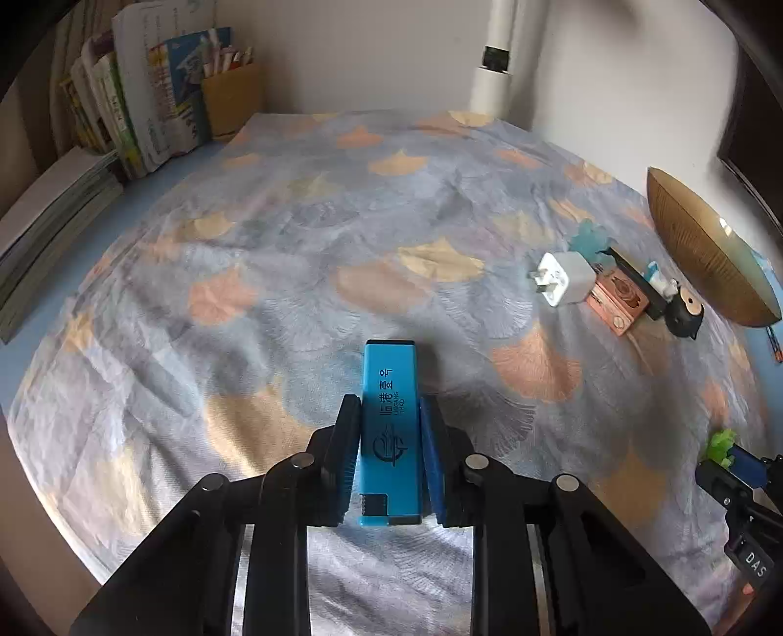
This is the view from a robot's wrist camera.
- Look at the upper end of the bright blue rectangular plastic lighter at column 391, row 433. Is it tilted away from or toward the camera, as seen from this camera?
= away from the camera
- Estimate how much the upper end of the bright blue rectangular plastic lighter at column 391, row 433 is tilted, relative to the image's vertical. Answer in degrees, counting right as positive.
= -1
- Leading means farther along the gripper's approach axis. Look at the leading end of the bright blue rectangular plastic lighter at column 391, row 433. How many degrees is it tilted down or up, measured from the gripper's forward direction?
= 39 degrees up
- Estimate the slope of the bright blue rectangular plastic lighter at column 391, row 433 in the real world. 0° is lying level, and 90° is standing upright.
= 1 degree
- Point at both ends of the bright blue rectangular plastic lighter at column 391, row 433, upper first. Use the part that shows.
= column 390, row 339 and column 392, row 526
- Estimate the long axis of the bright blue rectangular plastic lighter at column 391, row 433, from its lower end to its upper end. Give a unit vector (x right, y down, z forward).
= (-0.01, -0.80, 0.60)
